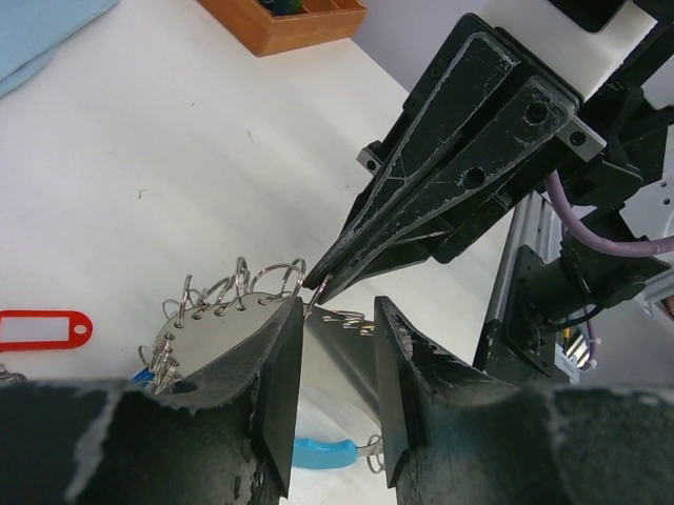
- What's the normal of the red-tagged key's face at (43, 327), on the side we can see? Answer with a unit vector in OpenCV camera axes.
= (0.54, -0.54, -0.65)
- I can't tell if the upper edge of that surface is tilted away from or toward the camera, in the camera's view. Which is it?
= Away.
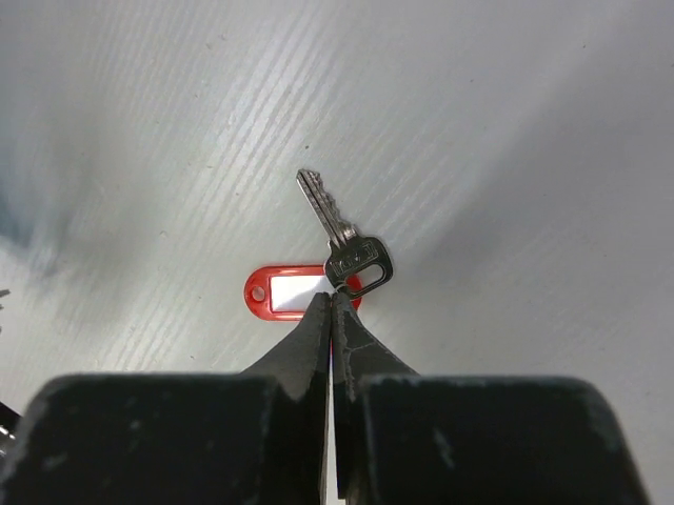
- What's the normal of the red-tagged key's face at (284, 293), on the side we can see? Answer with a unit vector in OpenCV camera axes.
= (-0.20, 0.29, -0.94)
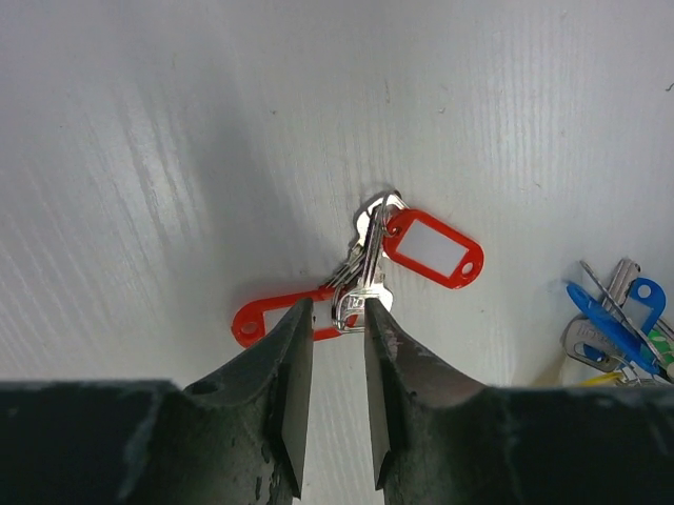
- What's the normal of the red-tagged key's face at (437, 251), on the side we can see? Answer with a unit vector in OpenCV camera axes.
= (0.23, 0.40, -0.89)
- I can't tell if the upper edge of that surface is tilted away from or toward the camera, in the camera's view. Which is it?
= Toward.
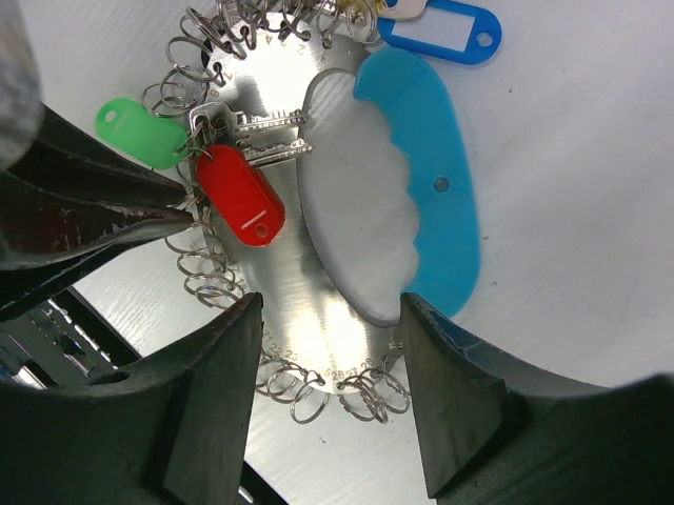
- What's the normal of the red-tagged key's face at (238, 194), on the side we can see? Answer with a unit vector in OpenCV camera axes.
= (-0.15, 0.15, -0.98)
